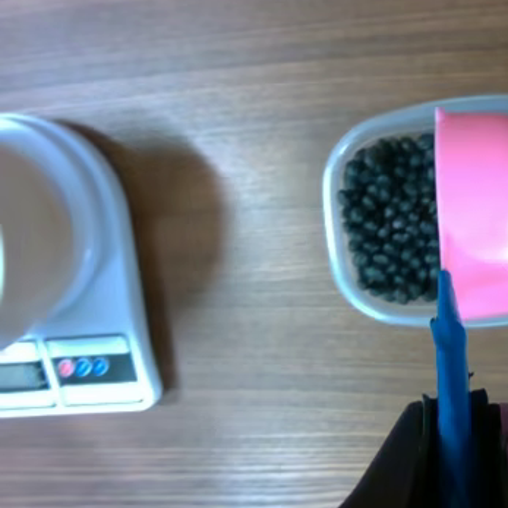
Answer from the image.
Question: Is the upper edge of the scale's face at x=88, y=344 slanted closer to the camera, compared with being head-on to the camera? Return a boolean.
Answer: True

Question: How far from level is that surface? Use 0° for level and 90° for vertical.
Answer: 6 degrees.

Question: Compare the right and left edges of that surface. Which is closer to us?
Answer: The right edge.

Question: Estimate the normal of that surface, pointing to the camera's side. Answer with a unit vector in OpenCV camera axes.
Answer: (-0.48, 0.21, -0.85)

